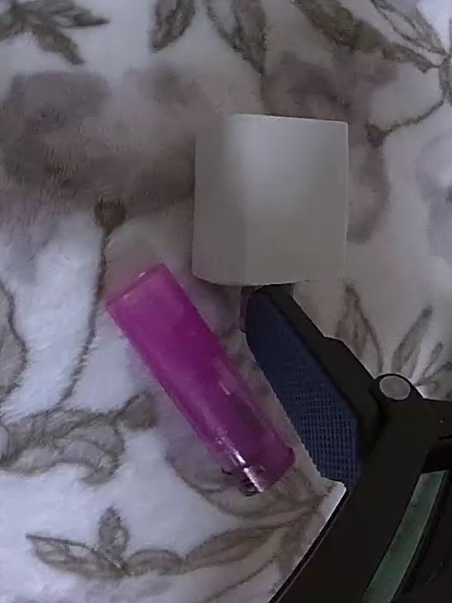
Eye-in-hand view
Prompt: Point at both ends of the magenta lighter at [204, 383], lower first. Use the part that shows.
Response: [276, 483] and [131, 281]

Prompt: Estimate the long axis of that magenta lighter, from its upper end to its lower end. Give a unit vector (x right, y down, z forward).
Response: (0.53, 0.77, 0.35)

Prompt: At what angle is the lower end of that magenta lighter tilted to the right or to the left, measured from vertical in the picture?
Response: 36 degrees to the right

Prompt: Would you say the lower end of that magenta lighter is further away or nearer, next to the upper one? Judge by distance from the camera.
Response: Further away

